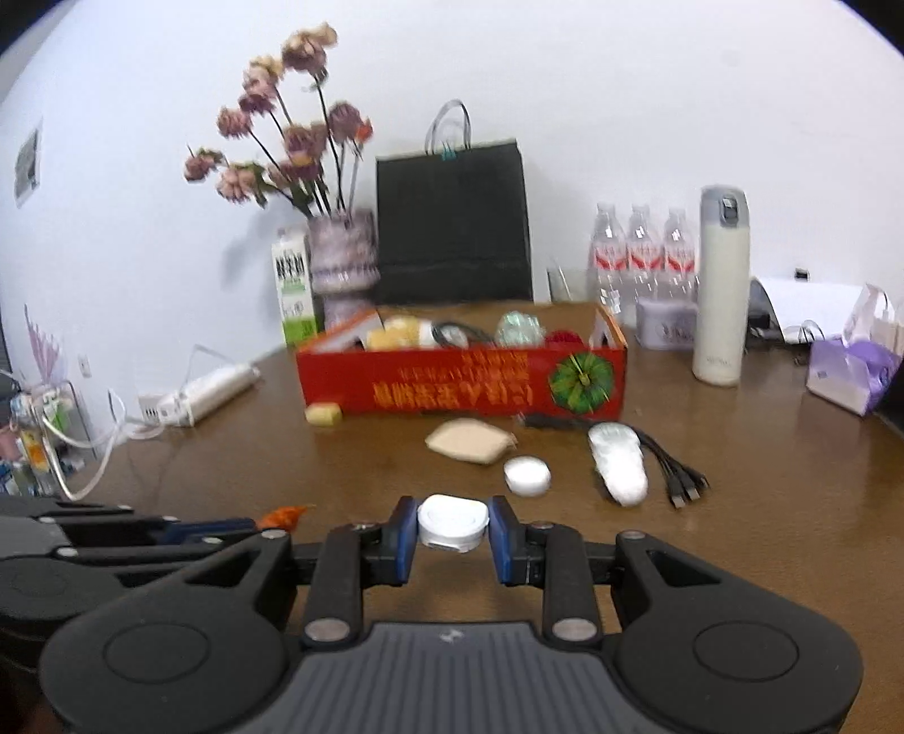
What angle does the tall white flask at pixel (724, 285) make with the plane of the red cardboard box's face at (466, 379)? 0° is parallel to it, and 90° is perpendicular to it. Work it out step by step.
Ends: lower (714, 384); upper (724, 186)
Axis, upper to lower (right, down, forward): (0.07, 0.95, 0.31)
Other normal: (-0.22, 0.36, -0.91)
Result: 3°
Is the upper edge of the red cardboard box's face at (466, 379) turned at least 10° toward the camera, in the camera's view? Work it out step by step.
Normal (right, down, forward): (-0.22, 0.36, -0.91)
Result: yes
